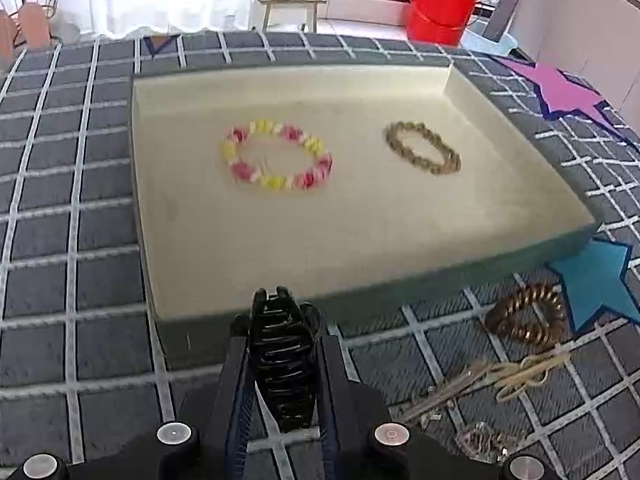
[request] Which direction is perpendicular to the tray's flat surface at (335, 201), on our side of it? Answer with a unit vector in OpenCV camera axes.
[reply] x=0.17, y=-0.64, z=-0.74
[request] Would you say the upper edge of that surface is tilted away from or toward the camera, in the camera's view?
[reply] Away.
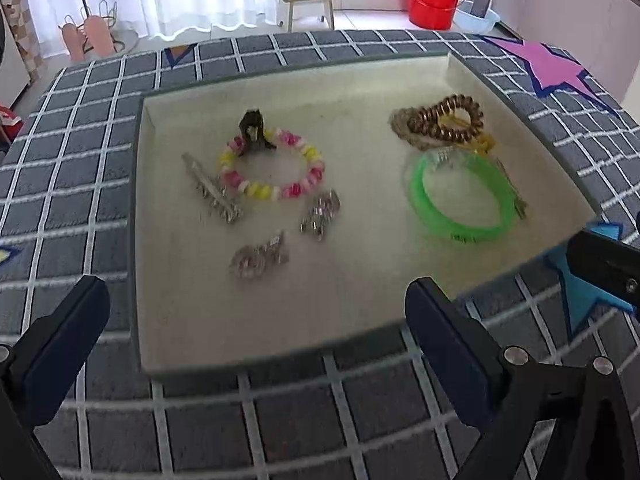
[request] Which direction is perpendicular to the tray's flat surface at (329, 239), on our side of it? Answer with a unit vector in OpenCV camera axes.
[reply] x=0.08, y=-0.54, z=-0.84
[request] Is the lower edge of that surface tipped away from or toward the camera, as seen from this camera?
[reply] Toward.
